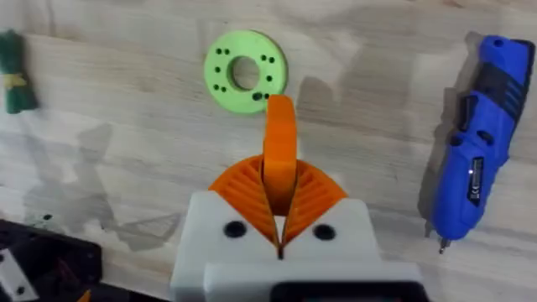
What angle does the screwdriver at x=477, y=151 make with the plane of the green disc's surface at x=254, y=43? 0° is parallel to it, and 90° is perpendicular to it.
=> 4 deg
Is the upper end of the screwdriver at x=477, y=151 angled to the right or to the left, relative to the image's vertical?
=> right
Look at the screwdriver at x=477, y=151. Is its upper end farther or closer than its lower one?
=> closer
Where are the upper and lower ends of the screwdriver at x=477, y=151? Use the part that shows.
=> x=518, y=37 and x=441, y=253
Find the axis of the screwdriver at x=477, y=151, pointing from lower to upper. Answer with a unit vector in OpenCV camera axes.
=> [0.16, -0.95, -0.27]
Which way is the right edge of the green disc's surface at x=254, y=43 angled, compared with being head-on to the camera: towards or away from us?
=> towards
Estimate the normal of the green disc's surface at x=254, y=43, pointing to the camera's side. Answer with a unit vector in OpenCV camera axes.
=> [-0.19, 0.30, -0.93]
